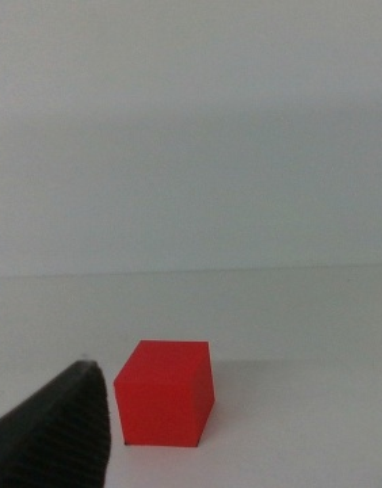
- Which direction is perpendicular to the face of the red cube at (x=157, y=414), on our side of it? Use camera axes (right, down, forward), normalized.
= [-0.25, 0.35, -0.90]
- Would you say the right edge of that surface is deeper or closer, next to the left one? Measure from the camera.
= Closer.
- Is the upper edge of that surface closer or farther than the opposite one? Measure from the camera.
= Closer.
